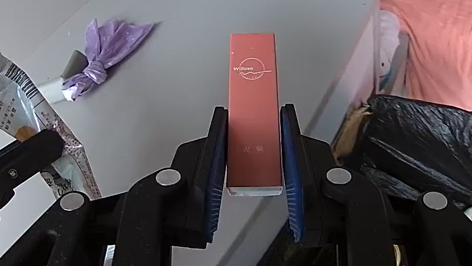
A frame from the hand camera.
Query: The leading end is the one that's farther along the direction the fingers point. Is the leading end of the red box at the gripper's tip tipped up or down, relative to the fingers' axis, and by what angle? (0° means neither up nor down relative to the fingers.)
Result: Up by 34 deg.
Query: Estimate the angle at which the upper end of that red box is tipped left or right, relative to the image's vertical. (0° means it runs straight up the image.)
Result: Left by 1 deg.
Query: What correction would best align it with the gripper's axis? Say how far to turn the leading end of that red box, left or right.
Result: Turn it right by 1 deg.
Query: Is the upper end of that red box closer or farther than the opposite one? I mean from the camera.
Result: Farther.
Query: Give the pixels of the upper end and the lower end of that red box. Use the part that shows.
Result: (254, 33) and (255, 195)
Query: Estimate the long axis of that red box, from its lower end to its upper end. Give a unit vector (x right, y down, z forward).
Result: x=0.02, y=-0.92, z=0.40
